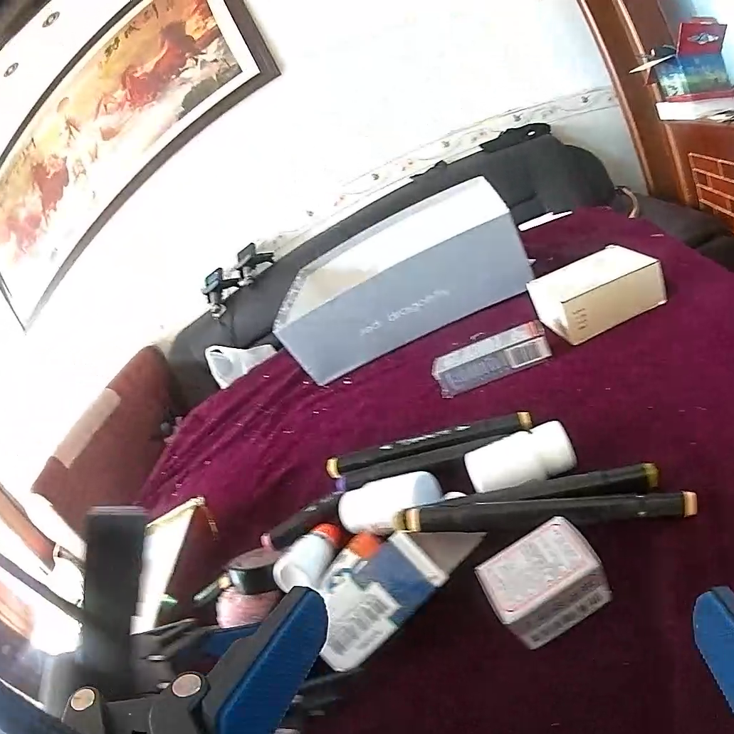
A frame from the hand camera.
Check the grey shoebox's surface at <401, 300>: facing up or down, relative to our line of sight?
Down.
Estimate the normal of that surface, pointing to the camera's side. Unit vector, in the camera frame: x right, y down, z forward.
(-0.02, 0.61, -0.79)
